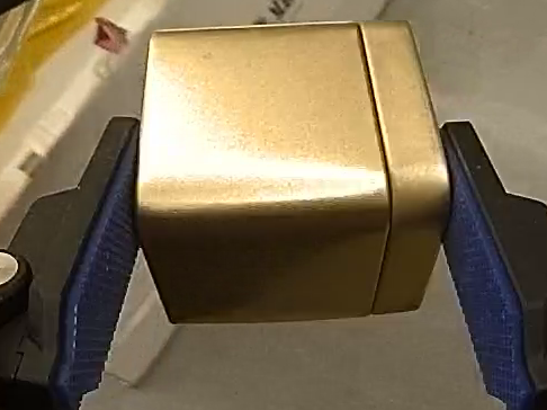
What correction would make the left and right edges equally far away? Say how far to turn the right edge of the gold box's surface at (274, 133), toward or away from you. Turn it 3 degrees away from me
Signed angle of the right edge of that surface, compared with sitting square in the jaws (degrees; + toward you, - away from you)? 2
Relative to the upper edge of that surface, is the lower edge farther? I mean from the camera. No
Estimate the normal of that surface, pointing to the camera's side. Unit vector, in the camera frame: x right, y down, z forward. [-0.05, -0.46, -0.89]
